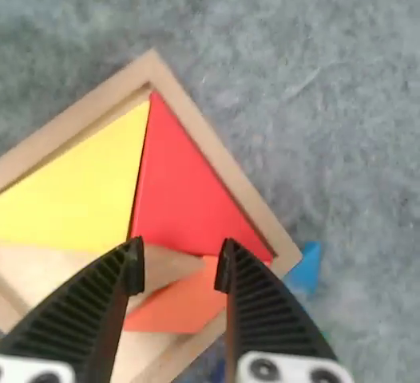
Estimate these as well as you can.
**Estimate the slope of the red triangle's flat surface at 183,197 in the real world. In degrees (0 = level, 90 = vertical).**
1°

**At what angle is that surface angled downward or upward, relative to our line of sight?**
2° down

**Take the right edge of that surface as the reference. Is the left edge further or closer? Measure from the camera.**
closer

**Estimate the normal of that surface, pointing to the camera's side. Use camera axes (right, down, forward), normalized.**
x=0.39, y=0.02, z=-0.92

